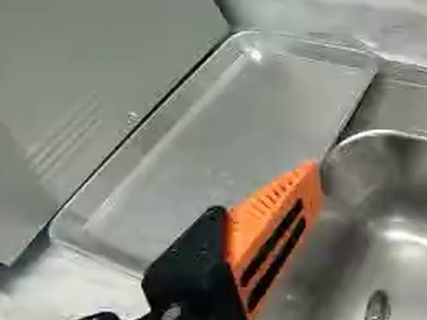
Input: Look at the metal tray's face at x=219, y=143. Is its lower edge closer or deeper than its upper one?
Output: Closer
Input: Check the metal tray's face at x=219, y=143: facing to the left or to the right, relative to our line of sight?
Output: Left
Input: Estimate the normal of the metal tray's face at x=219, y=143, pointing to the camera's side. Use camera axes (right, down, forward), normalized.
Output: x=-0.47, y=-0.53, z=-0.71
